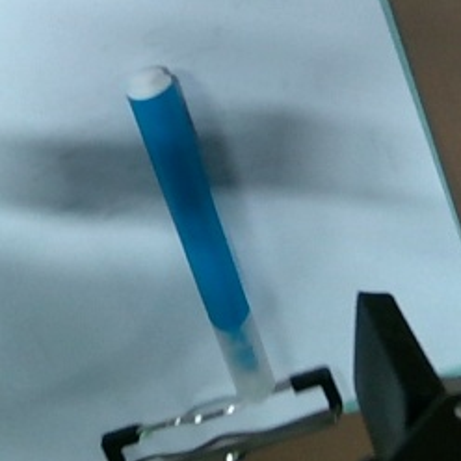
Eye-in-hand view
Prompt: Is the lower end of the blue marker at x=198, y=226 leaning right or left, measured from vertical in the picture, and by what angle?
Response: 19 degrees right

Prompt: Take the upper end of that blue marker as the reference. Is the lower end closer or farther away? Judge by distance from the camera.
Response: farther away

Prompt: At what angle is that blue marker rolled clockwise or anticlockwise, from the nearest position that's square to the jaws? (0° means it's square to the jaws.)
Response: 16 degrees anticlockwise

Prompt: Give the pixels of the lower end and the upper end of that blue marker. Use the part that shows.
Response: x=259, y=398 and x=144, y=69

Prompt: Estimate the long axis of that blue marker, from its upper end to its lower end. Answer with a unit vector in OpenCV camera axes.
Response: [0.26, 0.78, 0.57]

